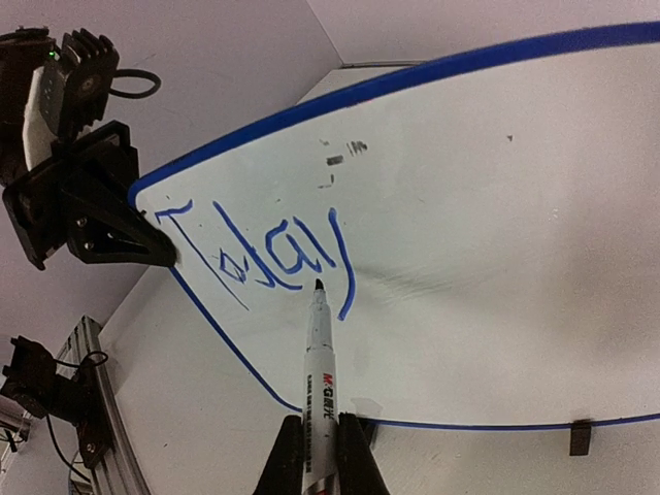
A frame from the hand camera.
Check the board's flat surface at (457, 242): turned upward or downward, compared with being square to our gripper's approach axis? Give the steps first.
Normal (right, down, forward): [-0.33, 0.61, -0.72]
Fingers: [-0.02, -0.44, 0.90]
Result: Down
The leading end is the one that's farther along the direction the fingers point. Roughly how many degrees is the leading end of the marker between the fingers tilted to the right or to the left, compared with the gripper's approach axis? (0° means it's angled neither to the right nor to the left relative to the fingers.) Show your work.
Ends: upper (321, 279); lower (317, 494)
Axis, lower to upper (right, down, forward): [-0.01, -0.52, 0.86]
Fingers: [-0.02, -0.44, 0.90]
Result: Right by 1°
